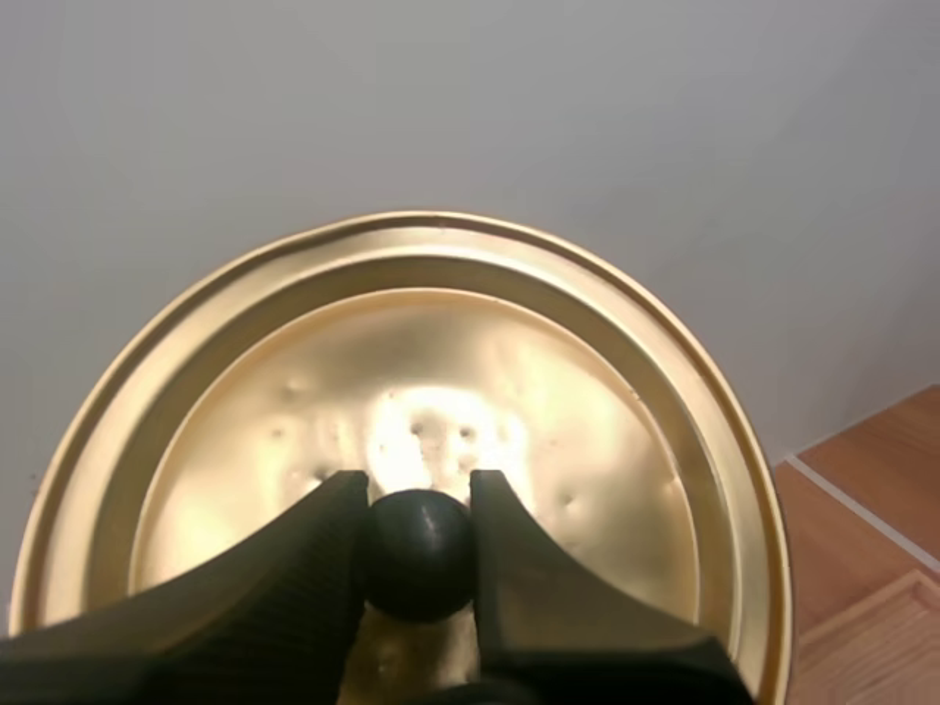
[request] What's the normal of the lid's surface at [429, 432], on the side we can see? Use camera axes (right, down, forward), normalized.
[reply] x=0.04, y=-0.24, z=-0.97
